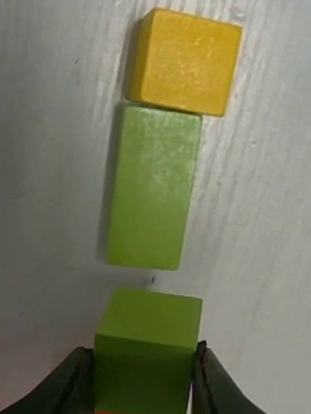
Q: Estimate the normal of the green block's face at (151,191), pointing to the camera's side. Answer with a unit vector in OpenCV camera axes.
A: x=0.16, y=0.19, z=-0.97
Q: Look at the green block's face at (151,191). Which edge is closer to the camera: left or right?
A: The left edge.
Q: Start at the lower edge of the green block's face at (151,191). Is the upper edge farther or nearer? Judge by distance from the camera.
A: Nearer.
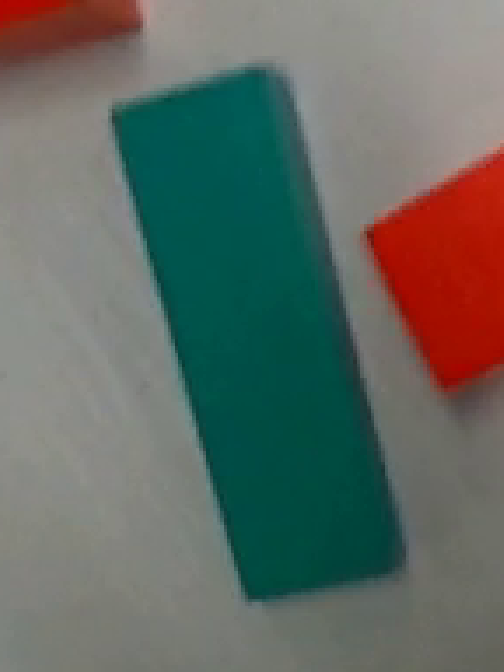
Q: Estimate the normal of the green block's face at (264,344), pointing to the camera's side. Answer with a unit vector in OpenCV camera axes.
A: x=-0.30, y=0.02, z=-0.95
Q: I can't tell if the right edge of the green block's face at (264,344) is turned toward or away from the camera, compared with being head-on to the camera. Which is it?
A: Toward the camera.
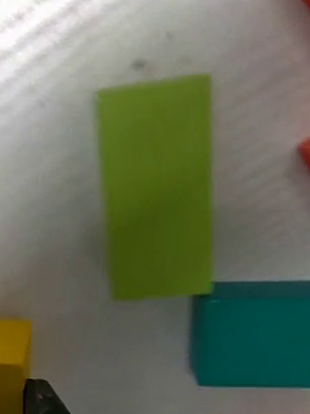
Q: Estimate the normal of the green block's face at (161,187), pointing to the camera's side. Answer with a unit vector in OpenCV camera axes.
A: x=0.10, y=0.24, z=-0.96
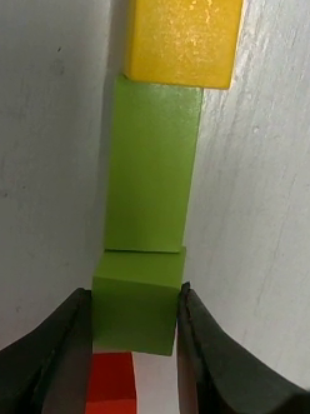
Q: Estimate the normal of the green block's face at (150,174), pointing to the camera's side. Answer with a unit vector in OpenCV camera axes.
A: x=0.10, y=0.36, z=-0.93
